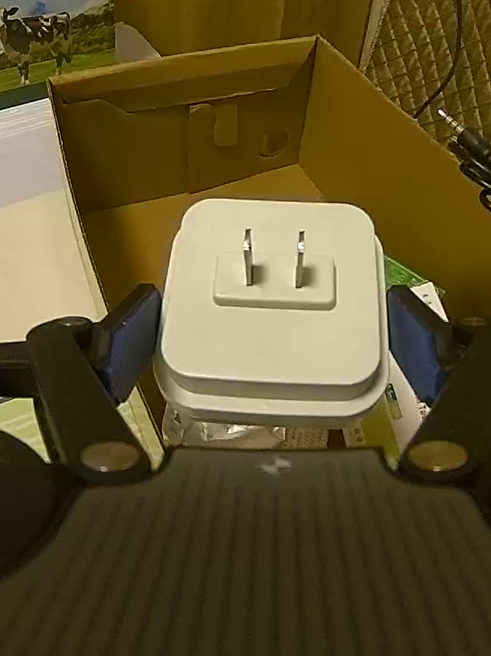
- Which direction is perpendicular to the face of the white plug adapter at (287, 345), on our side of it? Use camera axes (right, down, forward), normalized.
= (-0.03, -0.41, -0.91)
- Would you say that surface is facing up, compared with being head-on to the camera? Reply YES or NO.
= YES
